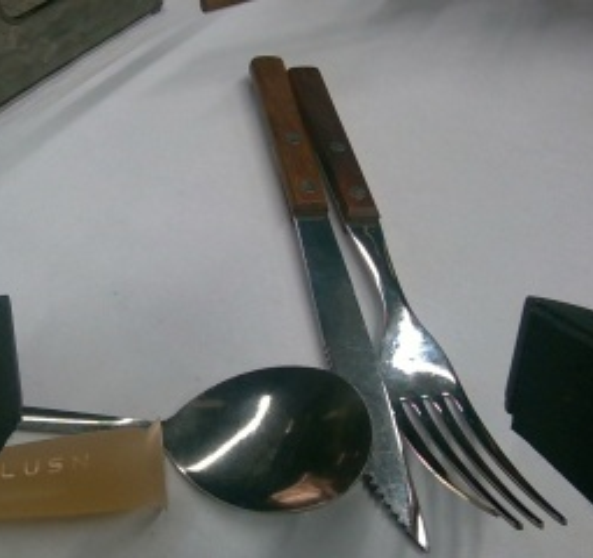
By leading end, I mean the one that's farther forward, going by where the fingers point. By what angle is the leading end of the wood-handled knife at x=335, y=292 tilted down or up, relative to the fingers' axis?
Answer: Up by 38°.
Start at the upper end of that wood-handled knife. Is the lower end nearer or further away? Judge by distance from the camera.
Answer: Nearer.
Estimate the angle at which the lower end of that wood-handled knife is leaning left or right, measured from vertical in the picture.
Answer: Right by 17°.
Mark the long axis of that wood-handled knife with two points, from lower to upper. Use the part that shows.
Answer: x=412, y=550 and x=263, y=55
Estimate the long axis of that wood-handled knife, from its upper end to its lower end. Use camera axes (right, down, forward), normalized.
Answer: [0.20, 0.82, -0.54]
